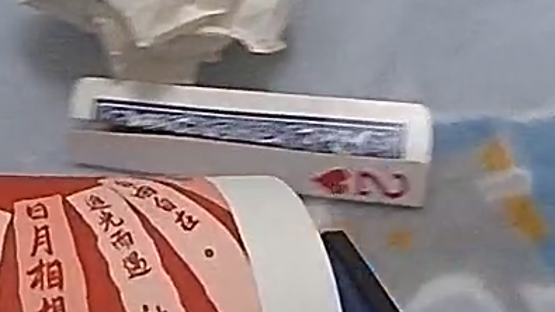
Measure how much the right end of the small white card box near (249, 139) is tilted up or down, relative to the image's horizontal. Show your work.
Ends: right (431, 163); left (67, 112)
Result: Down by 8°.
